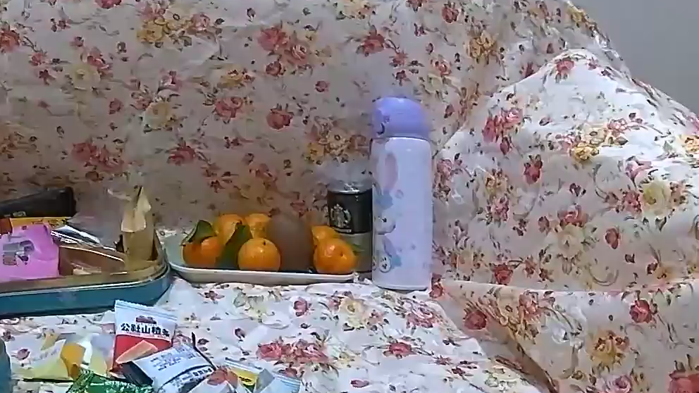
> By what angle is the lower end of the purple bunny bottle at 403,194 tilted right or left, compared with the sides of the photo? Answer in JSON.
{"direction": "none", "degrees": 0}
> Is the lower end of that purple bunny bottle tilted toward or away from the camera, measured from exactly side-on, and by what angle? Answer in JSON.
{"direction": "toward", "degrees": 3}
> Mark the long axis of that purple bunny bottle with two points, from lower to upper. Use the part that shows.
401,290 and 399,97
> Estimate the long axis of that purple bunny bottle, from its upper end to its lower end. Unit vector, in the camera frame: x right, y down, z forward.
x=-0.01, y=1.00, z=-0.04
